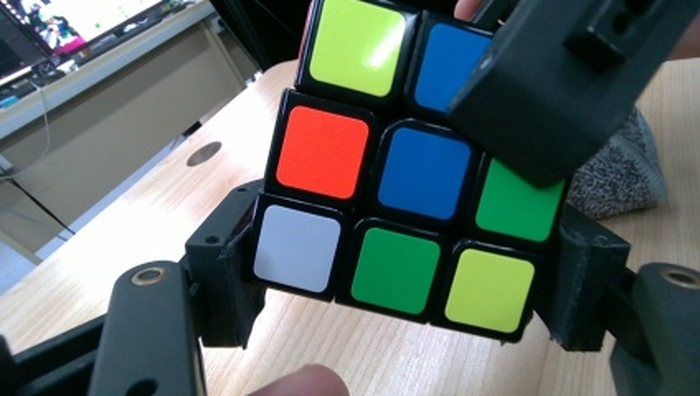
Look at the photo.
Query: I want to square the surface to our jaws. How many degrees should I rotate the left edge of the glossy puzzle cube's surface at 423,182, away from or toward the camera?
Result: turn it 3 degrees toward the camera
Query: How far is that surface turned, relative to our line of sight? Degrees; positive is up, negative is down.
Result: -3
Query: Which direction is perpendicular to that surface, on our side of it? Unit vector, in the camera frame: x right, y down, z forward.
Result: [-0.05, 0.10, -0.99]
